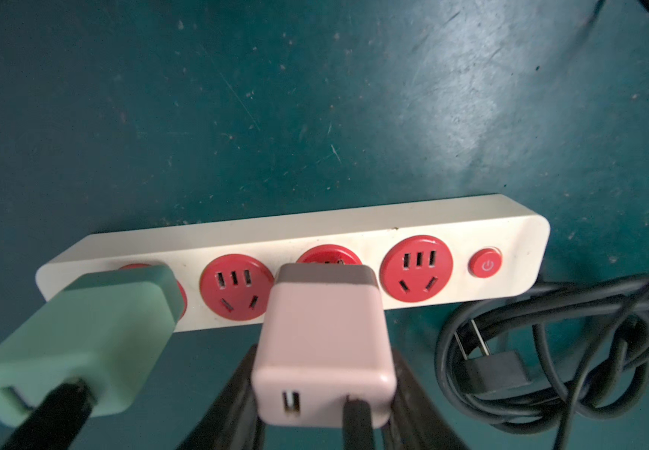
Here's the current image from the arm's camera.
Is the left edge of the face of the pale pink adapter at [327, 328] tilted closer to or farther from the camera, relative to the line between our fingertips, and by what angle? 0 degrees.
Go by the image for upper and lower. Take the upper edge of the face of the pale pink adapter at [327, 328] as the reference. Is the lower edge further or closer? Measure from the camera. Closer.
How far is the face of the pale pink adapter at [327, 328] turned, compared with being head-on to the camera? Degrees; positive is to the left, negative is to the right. -1
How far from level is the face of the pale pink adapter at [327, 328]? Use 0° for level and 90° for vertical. 85 degrees.
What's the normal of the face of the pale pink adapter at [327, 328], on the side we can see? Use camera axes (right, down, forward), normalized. x=0.00, y=-0.86, z=-0.50
